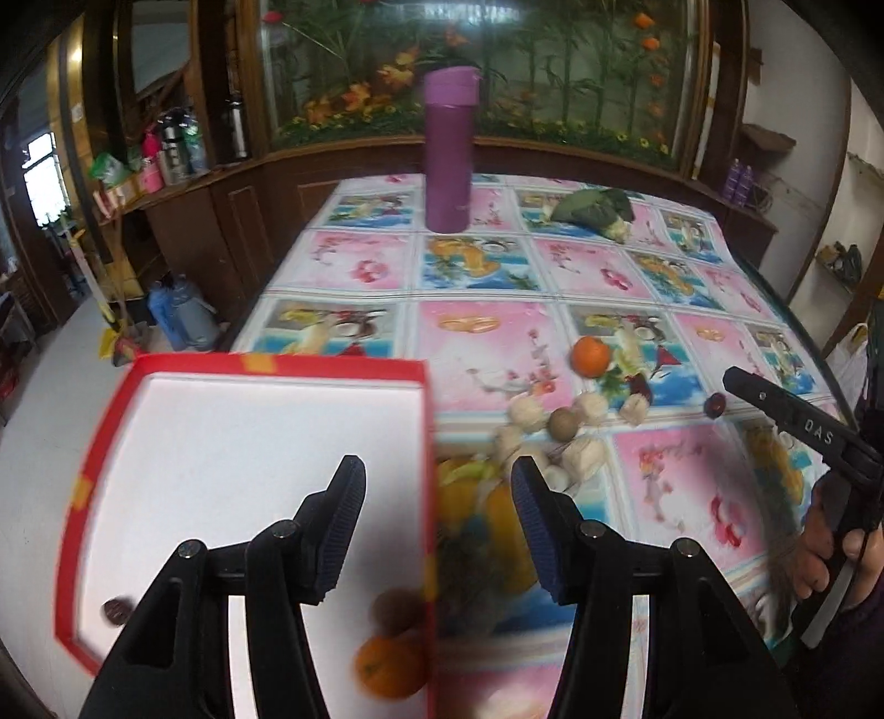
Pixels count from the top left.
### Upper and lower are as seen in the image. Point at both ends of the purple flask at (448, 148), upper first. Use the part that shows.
(450, 65) and (445, 233)

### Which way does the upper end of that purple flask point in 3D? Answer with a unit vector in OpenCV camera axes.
[0.03, -0.67, -0.74]

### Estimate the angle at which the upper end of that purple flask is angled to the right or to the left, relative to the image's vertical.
right by 2 deg

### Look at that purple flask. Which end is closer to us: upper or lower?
upper

